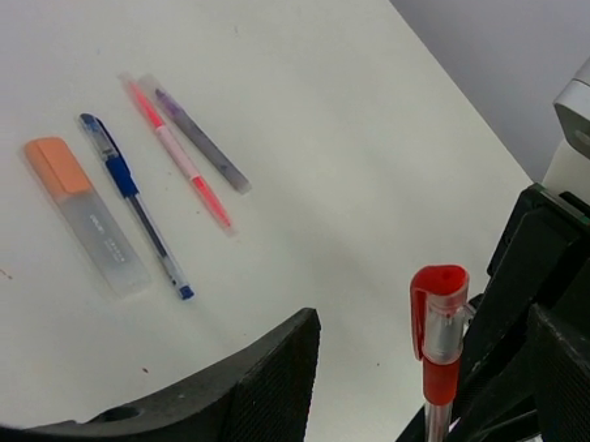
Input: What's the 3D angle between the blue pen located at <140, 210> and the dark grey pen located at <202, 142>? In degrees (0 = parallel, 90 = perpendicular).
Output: 14 deg.
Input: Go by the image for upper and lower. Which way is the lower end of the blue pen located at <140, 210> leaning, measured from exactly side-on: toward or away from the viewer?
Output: Toward.
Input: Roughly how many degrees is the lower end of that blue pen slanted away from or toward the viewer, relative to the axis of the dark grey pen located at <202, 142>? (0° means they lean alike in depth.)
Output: Toward by 4 deg.
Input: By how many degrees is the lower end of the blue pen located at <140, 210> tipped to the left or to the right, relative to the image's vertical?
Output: Right by 29 deg.
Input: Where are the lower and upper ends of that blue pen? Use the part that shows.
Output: <188, 298> and <87, 112>
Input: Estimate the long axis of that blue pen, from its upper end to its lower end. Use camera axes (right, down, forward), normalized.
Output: (0.47, 0.86, -0.20)
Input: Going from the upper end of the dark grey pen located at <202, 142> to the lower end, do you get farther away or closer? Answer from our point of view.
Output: Closer.
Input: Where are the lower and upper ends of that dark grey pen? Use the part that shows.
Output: <247, 191> and <153, 87>
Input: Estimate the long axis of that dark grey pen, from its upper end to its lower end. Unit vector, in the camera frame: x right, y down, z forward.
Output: (0.66, 0.75, -0.08)
